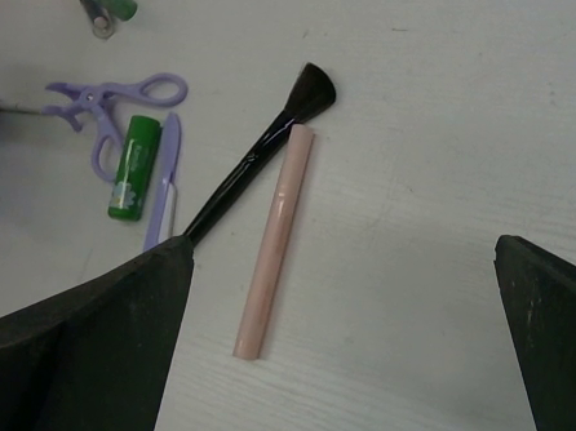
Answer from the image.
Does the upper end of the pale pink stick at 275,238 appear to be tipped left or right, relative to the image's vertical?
Right.
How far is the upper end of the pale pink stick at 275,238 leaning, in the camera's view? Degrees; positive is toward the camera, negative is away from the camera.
-5
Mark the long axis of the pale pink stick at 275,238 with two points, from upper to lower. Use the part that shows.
305,126 and 244,359
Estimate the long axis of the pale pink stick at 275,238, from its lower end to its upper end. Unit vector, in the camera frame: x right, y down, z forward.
[0.24, -0.96, 0.13]
